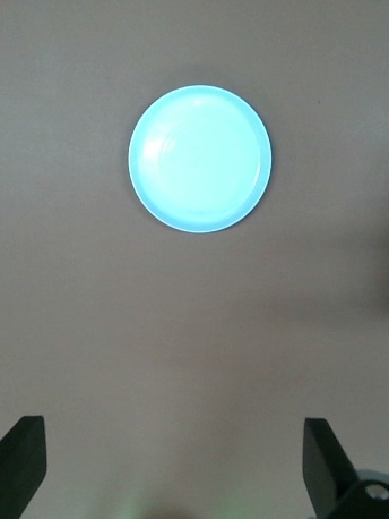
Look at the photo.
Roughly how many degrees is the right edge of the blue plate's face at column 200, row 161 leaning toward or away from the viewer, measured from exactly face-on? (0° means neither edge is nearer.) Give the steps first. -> Normal (right, down, forward): x=-0.06, y=0.20, z=-0.98
Result: 3 degrees toward
